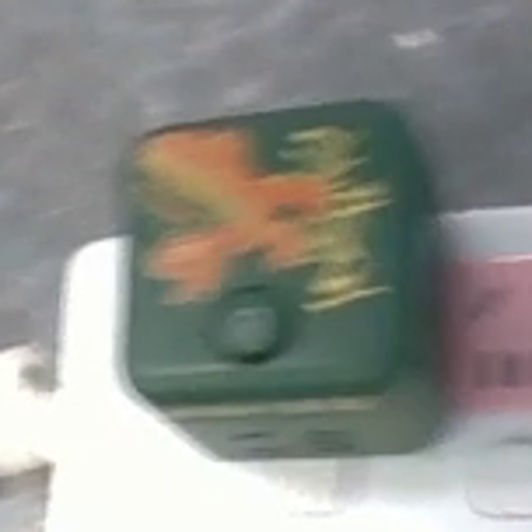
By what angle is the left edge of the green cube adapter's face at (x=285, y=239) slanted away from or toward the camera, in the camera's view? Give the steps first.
Normal (right, down, forward): (-0.23, -0.31, -0.92)
Result: 14 degrees away
